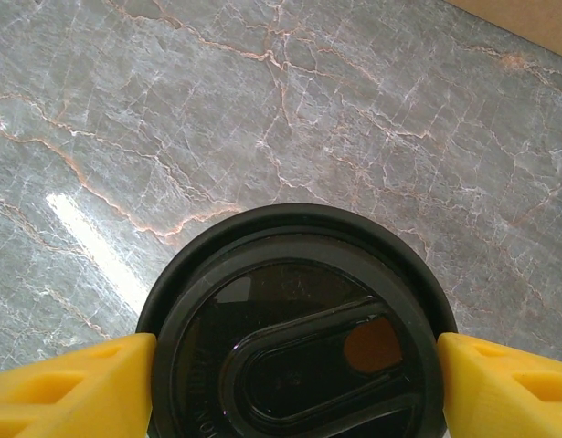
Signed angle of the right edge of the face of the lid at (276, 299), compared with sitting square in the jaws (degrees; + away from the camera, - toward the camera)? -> 2
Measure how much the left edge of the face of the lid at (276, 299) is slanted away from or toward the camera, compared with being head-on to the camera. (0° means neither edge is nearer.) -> away by 1 deg
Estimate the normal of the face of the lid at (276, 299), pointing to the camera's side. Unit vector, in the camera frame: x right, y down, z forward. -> (0.00, -0.03, -1.00)
